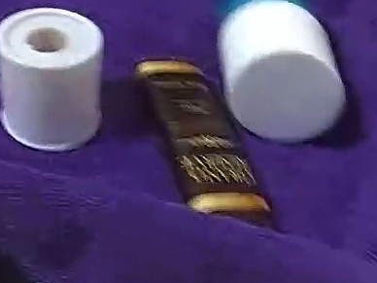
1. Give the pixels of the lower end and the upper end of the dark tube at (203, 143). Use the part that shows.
(244, 236) and (157, 53)
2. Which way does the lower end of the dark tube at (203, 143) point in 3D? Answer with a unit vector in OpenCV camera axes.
(0.31, 0.69, -0.65)
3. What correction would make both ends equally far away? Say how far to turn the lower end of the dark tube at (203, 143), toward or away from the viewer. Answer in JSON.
{"turn": "away", "degrees": 41}
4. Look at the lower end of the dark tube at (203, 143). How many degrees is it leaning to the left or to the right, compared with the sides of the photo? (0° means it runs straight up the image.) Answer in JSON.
{"direction": "right", "degrees": 25}
